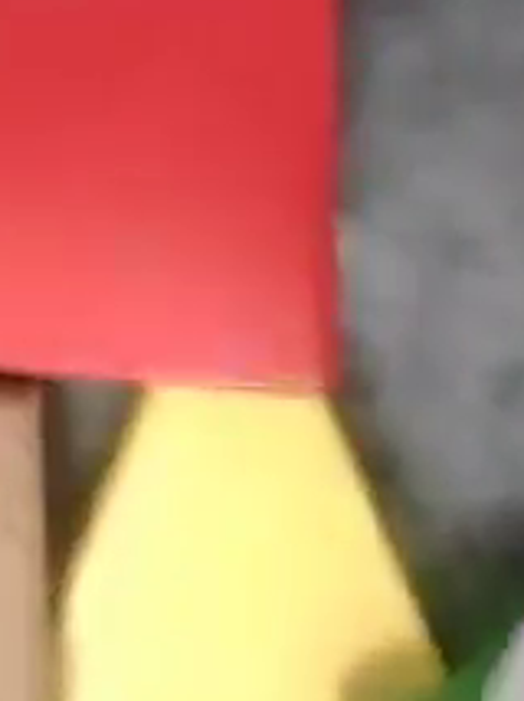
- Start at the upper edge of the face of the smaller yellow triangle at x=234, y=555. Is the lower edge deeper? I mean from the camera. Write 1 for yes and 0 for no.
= 1
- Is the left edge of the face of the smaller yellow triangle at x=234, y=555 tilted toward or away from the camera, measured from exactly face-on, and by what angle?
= toward by 1 degree
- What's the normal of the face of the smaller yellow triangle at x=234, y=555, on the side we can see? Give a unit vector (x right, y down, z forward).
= [0.05, 0.48, -0.88]
